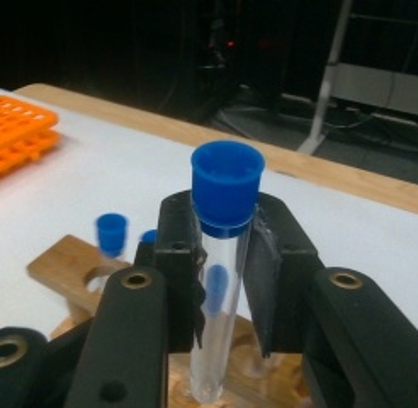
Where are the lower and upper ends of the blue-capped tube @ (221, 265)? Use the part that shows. (209, 403) and (231, 141)
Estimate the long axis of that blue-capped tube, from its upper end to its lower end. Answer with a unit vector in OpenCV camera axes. x=-0.04, y=0.83, z=0.56
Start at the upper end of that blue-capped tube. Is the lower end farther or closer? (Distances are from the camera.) farther
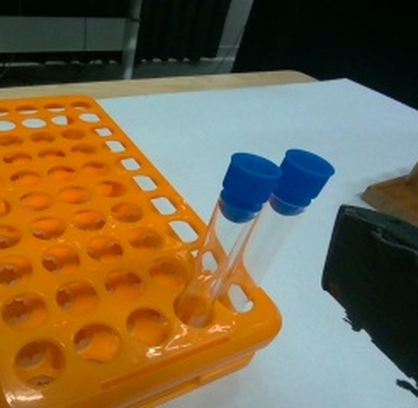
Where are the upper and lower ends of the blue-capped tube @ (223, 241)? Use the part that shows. (258, 156) and (188, 325)
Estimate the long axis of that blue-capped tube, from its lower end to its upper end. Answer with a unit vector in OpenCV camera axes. x=0.26, y=-0.77, z=-0.58
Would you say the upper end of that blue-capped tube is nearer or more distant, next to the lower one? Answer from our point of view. nearer
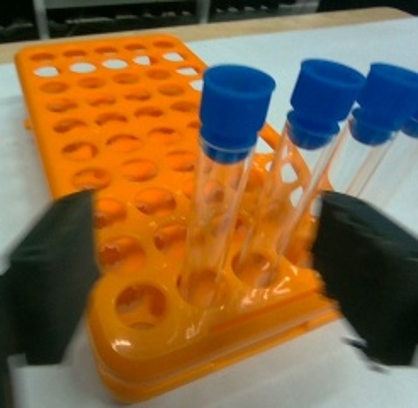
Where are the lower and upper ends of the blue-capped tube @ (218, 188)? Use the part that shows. (196, 305) and (241, 66)
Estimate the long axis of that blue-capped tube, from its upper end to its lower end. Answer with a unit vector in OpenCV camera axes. x=-0.12, y=0.70, z=0.71
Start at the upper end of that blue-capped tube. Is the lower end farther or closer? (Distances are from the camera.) farther
